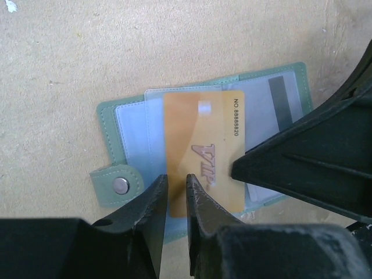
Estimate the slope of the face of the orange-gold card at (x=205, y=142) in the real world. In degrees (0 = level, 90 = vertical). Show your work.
Normal (right, down, forward): x=0.17, y=0.04, z=-0.98
Up: x=0.26, y=0.05, z=-0.96
Result: 5°
